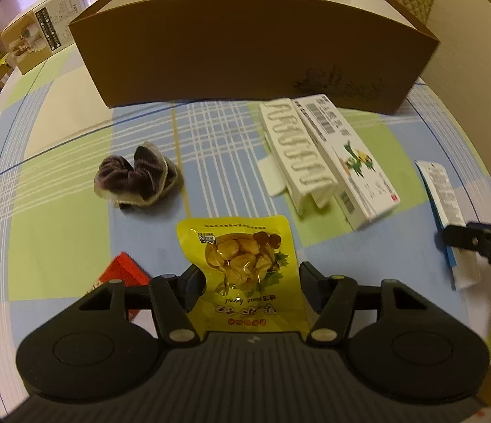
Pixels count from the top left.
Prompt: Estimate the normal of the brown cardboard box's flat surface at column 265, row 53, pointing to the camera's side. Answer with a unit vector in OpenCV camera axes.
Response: x=-0.01, y=0.93, z=-0.36

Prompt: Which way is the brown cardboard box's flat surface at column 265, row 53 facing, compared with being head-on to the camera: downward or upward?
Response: Down

